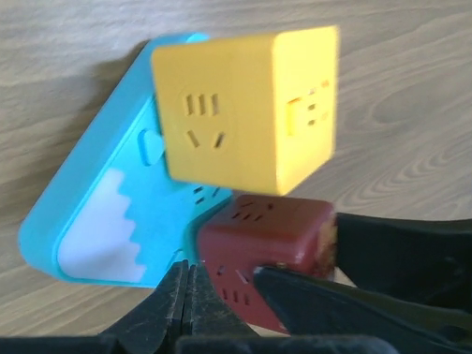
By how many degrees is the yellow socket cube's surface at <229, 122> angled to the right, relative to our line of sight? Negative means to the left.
-35
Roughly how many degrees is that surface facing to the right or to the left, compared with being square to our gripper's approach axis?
to the left by 38 degrees
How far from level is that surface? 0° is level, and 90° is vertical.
68 degrees
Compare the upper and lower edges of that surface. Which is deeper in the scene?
the lower edge
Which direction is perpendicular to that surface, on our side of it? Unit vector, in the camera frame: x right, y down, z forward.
[-0.54, 0.36, -0.76]
